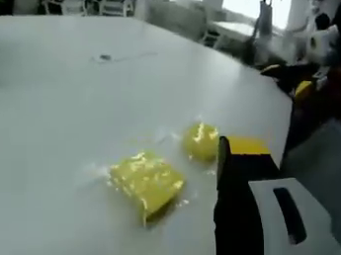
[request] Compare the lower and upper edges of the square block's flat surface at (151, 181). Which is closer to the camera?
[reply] Lower
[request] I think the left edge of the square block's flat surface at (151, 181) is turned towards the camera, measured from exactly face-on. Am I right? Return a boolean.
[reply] True
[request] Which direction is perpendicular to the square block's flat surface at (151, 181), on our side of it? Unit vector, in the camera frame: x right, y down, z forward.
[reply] x=0.33, y=-0.73, z=-0.60
